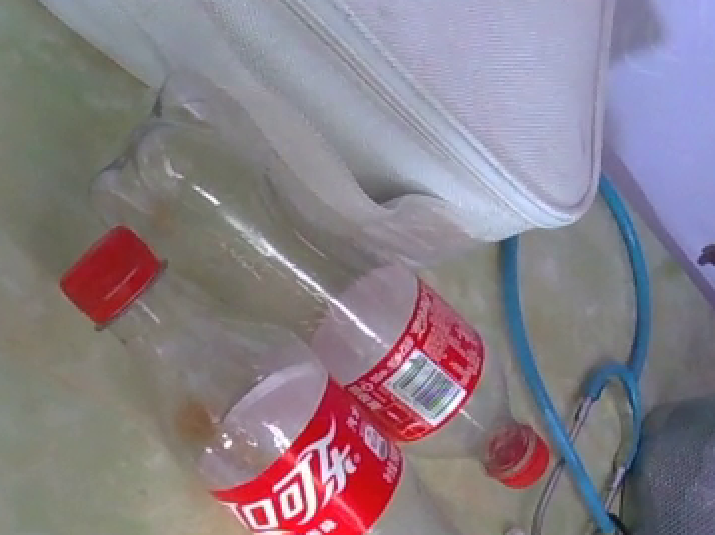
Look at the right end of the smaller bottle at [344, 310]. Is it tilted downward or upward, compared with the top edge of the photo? down
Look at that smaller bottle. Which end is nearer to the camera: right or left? left
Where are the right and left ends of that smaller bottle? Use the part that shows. [543, 476] and [129, 132]
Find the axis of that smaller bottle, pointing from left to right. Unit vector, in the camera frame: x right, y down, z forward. [0.70, 0.61, 0.37]
